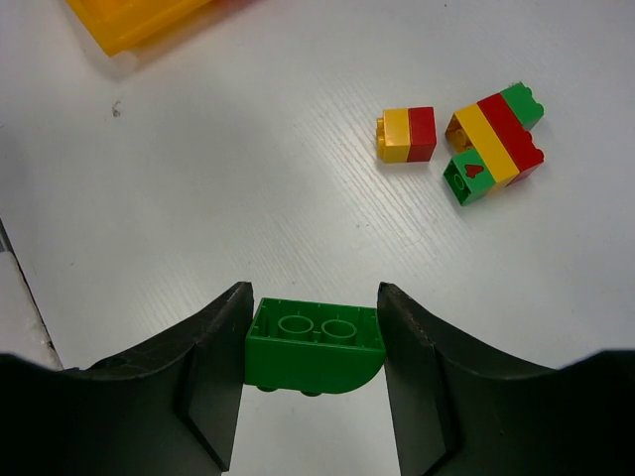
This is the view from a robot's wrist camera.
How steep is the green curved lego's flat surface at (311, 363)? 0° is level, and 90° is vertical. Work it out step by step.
Normal (right, down, forward): (-0.04, 0.39, -0.92)
Up: (-0.10, -0.23, -0.97)
Result: 36 deg.
